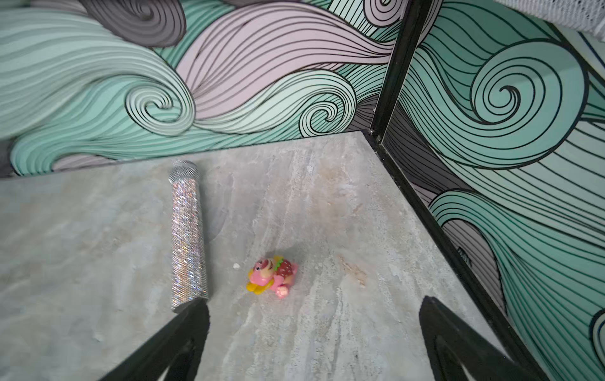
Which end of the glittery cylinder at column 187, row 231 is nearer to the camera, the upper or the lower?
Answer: The lower end
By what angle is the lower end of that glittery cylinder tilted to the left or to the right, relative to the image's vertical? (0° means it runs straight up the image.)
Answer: 3 deg to the right
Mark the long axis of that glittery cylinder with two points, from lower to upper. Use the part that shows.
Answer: column 191, row 308 and column 183, row 160
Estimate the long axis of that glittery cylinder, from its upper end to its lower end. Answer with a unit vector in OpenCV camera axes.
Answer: (0.37, 0.72, -0.60)
